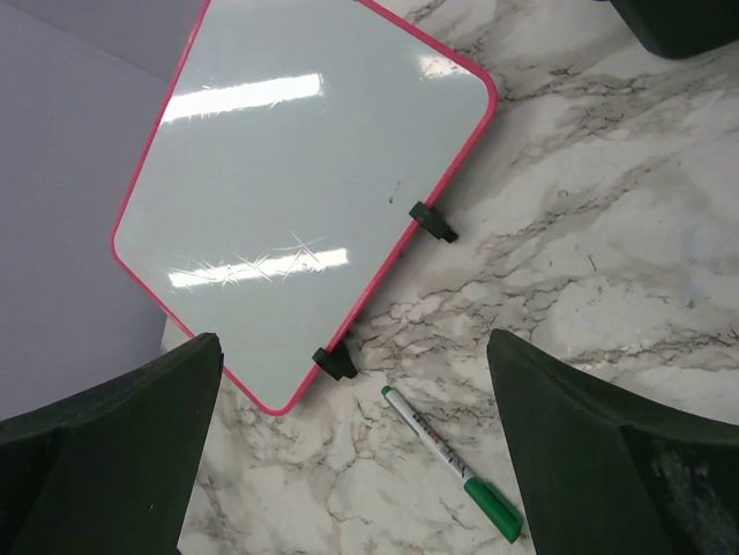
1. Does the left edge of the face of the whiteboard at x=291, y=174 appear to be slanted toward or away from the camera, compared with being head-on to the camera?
away from the camera
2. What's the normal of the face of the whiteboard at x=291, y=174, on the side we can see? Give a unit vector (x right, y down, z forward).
x=-0.41, y=0.13, z=-0.90
